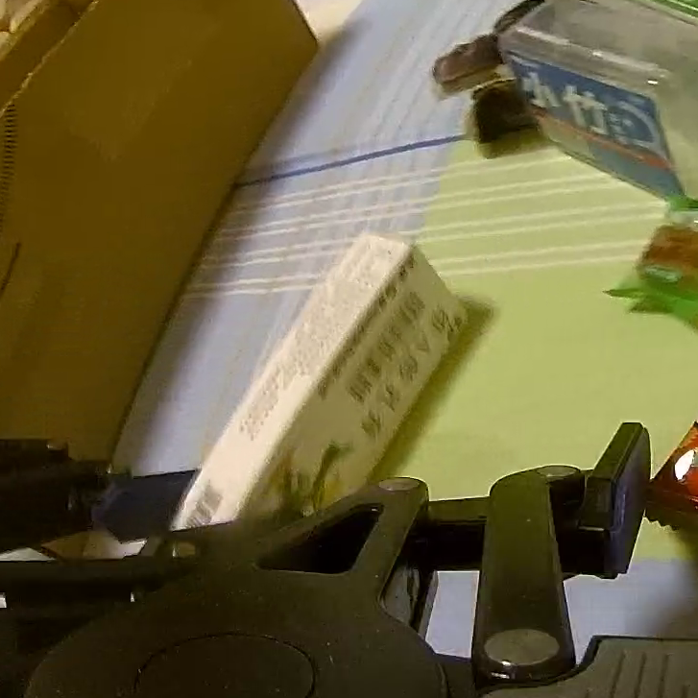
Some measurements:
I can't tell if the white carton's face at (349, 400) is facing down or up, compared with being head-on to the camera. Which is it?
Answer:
down
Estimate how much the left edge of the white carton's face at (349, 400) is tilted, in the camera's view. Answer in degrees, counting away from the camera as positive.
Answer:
-34
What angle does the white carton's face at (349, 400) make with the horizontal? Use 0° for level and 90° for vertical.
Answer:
84 degrees
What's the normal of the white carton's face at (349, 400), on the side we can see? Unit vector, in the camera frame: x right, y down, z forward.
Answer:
x=0.54, y=0.22, z=-0.81
